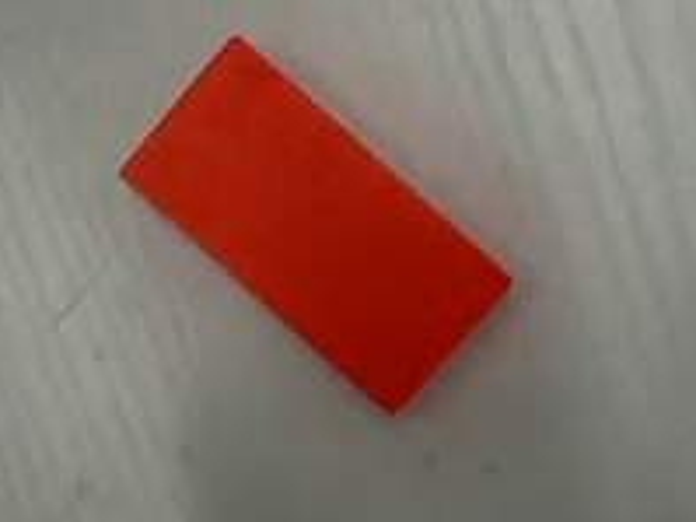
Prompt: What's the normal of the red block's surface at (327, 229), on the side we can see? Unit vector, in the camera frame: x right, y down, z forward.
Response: x=-0.07, y=0.00, z=-1.00

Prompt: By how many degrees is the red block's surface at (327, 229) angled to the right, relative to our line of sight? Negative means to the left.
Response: -5

